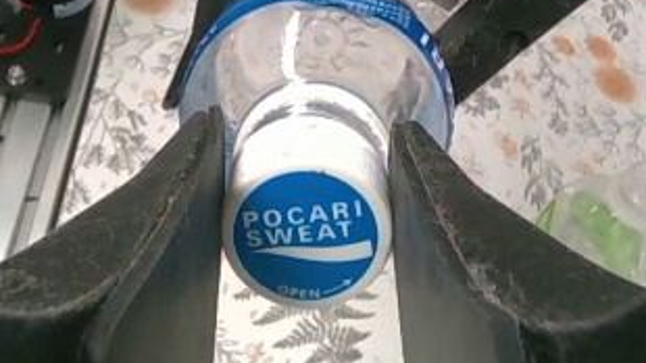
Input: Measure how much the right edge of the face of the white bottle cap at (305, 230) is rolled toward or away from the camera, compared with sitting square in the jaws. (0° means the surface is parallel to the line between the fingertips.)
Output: toward by 1 degree
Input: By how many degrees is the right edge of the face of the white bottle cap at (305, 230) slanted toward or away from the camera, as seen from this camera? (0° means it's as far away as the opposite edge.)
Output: toward by 2 degrees
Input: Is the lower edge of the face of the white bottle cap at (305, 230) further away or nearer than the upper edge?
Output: further away
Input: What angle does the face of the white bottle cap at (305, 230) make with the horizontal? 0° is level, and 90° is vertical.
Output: 57 degrees
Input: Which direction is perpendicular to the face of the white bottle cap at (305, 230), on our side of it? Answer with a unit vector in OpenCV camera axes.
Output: (-0.01, 0.40, -0.92)
